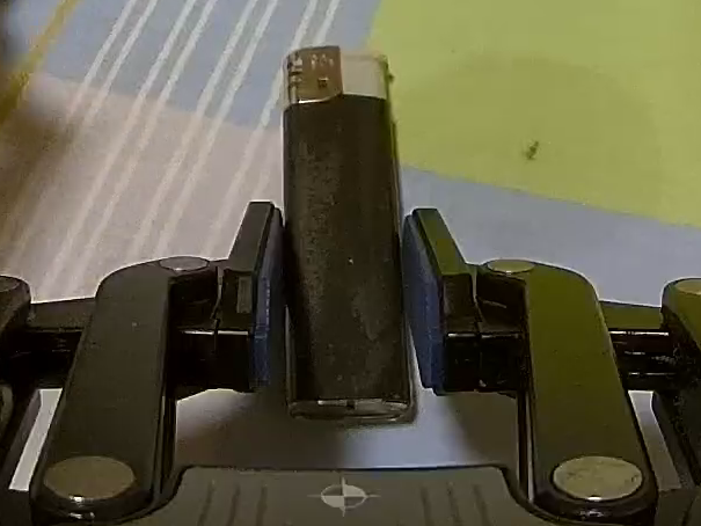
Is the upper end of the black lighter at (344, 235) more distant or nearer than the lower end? more distant
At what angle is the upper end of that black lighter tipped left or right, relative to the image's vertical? left by 3 deg
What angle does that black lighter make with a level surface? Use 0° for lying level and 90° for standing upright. 2 deg
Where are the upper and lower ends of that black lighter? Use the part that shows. (334, 46) and (354, 422)
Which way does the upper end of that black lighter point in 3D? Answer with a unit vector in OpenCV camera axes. [-0.05, -0.91, 0.41]
